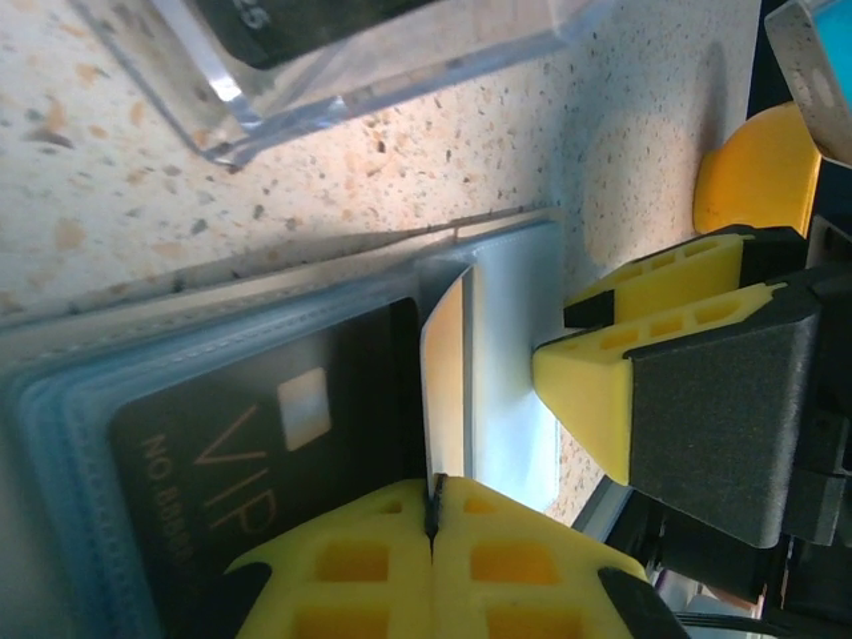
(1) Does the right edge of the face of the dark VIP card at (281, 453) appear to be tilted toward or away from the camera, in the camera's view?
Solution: away
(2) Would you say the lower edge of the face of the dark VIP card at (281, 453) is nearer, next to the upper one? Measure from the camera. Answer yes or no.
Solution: no
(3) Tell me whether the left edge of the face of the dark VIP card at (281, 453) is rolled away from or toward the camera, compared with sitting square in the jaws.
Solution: toward
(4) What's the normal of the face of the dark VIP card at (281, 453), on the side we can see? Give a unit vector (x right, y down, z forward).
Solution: (0.78, 0.16, -0.60)
